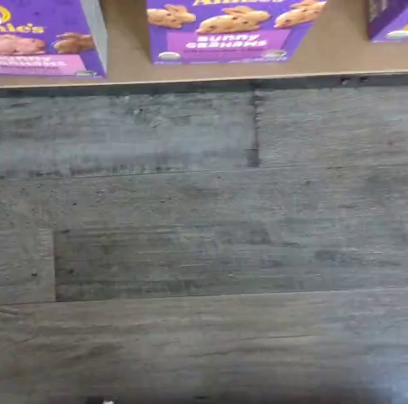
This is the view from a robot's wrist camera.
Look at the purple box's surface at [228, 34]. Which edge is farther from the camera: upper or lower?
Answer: lower
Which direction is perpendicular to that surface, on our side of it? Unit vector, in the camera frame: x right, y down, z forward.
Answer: x=0.02, y=1.00, z=-0.07
